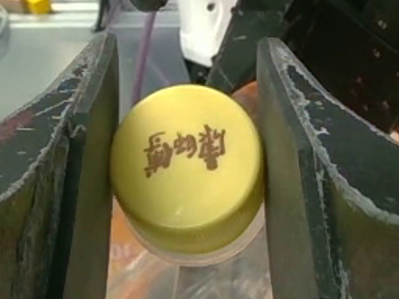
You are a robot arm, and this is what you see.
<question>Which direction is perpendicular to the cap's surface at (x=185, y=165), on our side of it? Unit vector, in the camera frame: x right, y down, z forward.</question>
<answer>x=-0.10, y=-0.31, z=-0.94</answer>
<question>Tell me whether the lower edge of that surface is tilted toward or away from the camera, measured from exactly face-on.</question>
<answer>toward the camera</answer>
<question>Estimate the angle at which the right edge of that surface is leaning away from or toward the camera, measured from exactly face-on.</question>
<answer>7° toward the camera</answer>
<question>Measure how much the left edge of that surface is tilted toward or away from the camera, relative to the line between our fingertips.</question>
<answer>5° away from the camera</answer>
